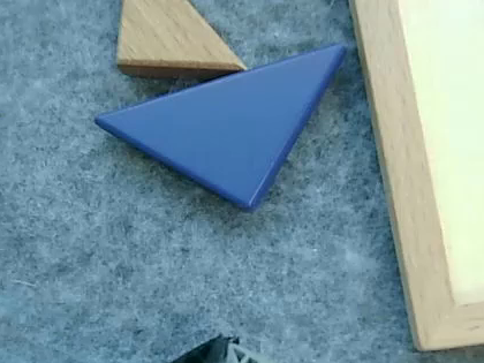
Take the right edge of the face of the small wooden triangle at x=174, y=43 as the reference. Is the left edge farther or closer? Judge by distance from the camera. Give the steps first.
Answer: Normal (right, down, forward): (-0.08, -0.25, -0.96)
Result: Farther.
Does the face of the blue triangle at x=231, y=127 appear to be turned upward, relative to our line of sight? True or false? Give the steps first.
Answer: Normal (right, down, forward): (-0.11, -0.24, -0.97)
Result: True.
